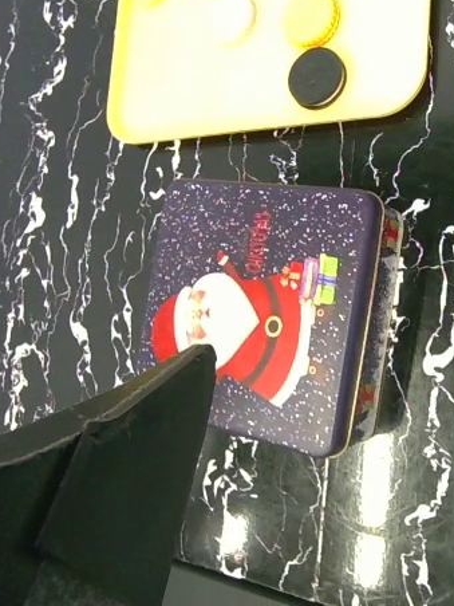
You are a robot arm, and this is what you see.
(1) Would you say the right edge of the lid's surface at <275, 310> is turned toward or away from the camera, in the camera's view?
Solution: Toward the camera
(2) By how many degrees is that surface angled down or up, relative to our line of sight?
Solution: 4 deg up
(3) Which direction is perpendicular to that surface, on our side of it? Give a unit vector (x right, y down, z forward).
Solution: [-0.60, -0.07, -0.80]
